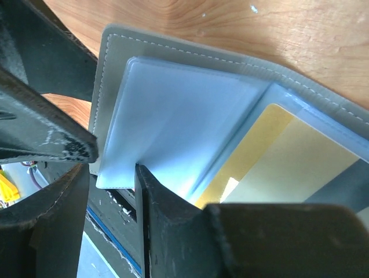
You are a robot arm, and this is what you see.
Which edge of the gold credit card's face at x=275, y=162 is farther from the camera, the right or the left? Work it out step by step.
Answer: Normal (right, down, forward): [-0.61, 0.30, -0.73]
Result: The left edge.
